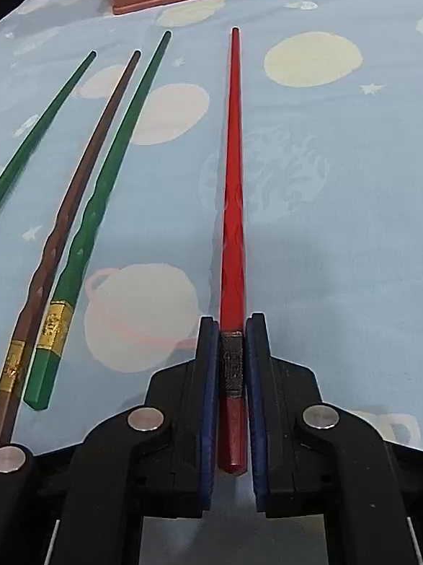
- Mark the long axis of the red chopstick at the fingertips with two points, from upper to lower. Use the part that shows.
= (234, 28) and (233, 474)
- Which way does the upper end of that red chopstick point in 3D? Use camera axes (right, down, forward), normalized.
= x=0.03, y=-0.82, z=0.58
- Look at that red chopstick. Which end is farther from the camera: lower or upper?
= Upper.
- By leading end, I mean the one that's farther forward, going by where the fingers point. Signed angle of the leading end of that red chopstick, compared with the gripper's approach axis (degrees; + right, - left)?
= 0
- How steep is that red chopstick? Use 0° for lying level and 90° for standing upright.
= 3°.
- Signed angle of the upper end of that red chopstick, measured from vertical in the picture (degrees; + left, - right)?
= 0
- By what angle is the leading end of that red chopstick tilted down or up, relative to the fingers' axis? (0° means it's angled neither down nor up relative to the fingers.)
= 32° up.
